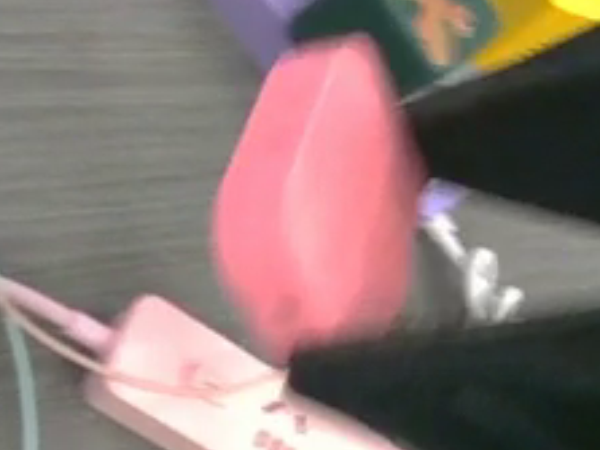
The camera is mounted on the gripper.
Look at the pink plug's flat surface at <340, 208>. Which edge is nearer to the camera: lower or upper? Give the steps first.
Normal (right, down, forward): (0.86, -0.09, -0.50)
Result: The lower edge.

